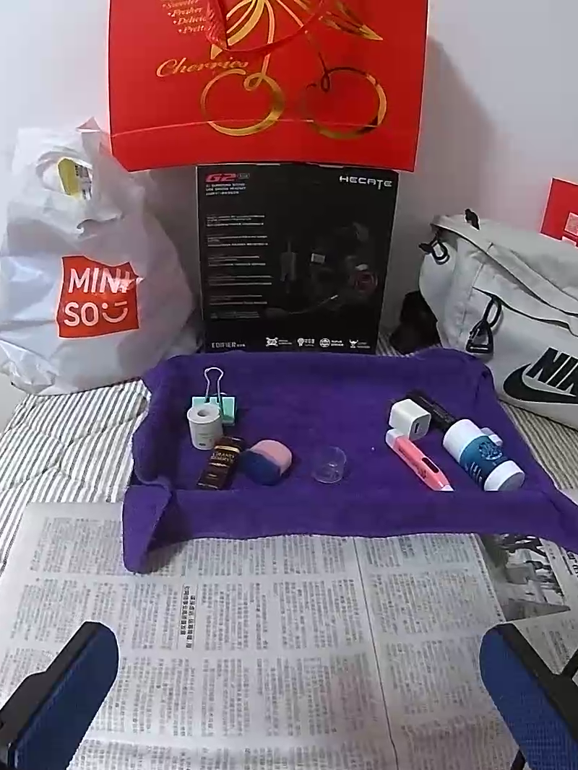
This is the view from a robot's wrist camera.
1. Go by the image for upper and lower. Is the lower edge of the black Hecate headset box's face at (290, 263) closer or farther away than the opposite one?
Farther away.
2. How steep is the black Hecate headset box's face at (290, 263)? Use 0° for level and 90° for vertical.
89°.
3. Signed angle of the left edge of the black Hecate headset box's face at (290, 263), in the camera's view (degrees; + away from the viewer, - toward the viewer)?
-3
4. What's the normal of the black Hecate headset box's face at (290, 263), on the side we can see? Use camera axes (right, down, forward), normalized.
x=0.05, y=0.52, z=-0.85
